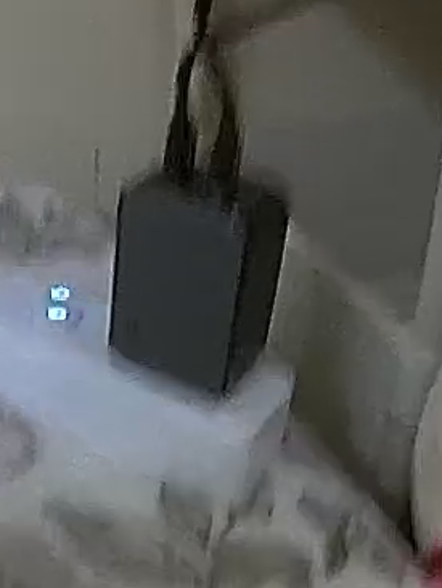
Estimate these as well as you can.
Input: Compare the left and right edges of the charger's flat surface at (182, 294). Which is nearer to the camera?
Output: Right.
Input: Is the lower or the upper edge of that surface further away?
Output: Lower.
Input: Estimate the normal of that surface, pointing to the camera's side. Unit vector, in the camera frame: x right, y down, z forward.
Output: [-0.33, 0.44, -0.84]
